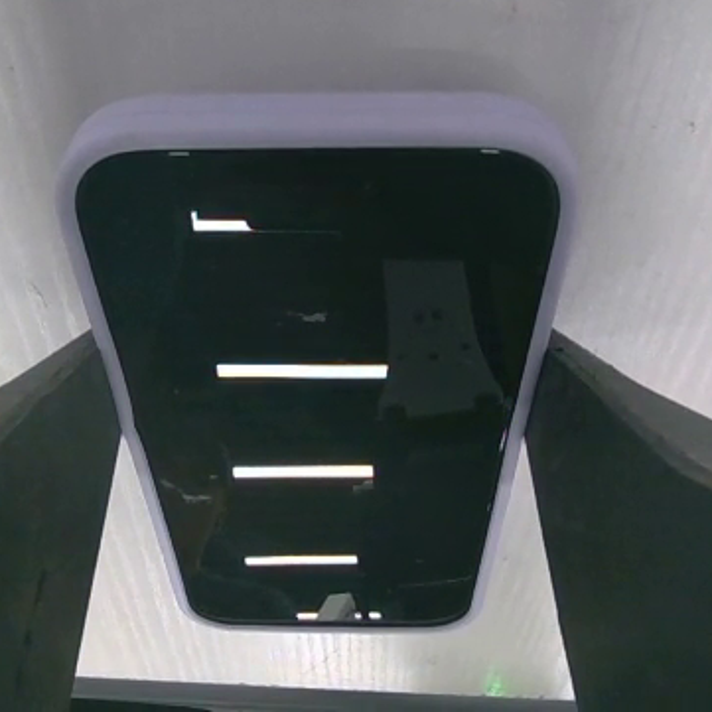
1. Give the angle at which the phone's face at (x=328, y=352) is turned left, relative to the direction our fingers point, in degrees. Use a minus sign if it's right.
1
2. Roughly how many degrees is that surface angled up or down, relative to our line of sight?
down by 44 deg
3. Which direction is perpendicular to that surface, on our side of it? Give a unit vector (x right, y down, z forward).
(0.01, 0.70, -0.71)
